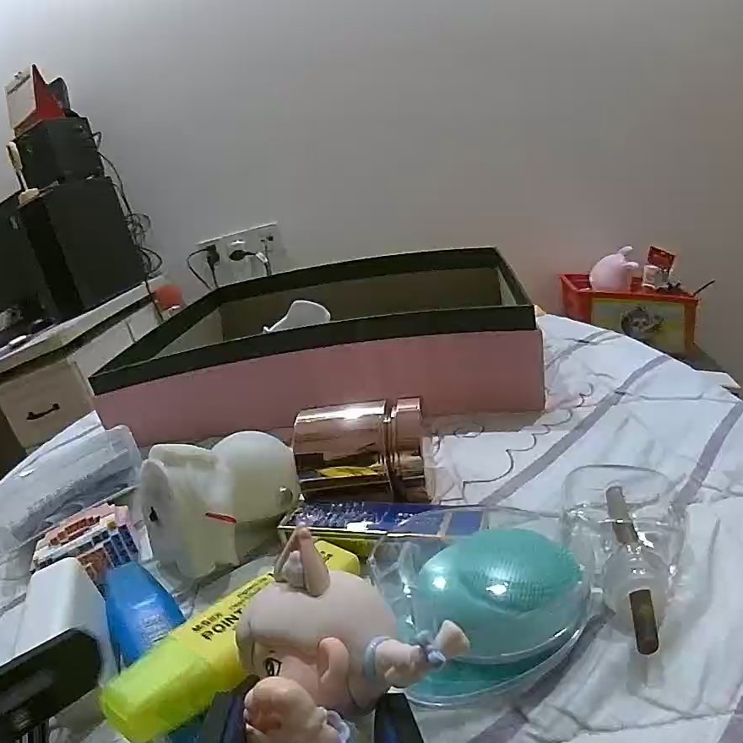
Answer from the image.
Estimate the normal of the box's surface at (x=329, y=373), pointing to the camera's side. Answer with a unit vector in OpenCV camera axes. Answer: (-0.15, 0.31, -0.94)
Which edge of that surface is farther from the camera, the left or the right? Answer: the left edge
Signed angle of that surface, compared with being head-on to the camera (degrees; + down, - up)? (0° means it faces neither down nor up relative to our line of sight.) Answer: 19
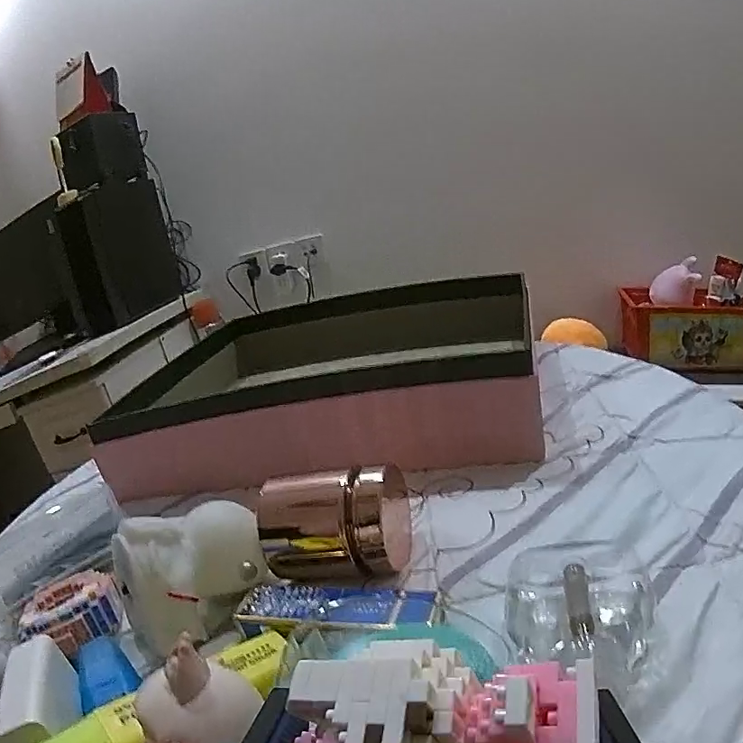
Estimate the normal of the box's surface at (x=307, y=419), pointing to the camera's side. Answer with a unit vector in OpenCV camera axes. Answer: (-0.25, 0.27, -0.93)
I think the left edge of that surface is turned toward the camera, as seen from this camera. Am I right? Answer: no
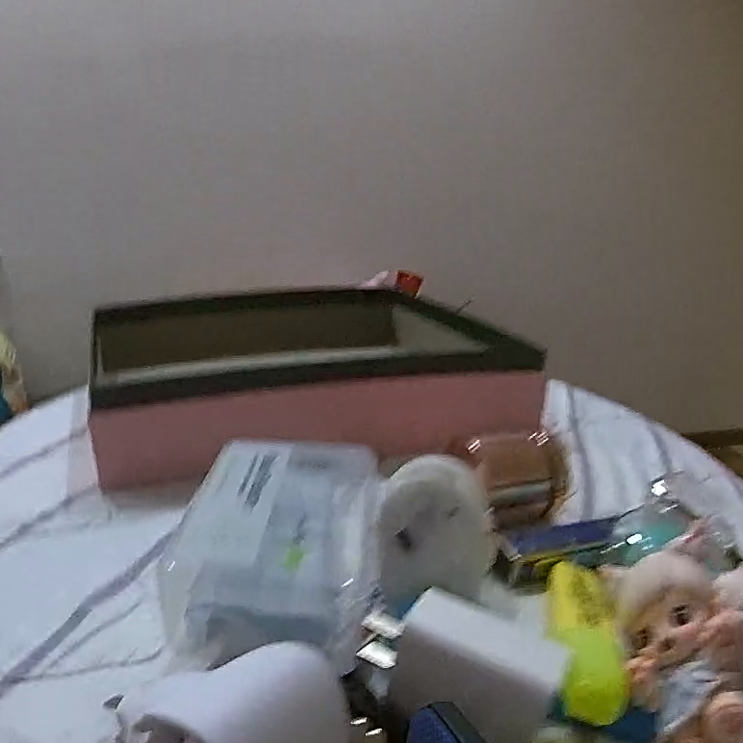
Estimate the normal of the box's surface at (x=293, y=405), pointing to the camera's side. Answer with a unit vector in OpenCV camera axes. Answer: (0.41, 0.22, -0.89)
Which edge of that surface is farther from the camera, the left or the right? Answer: the right edge
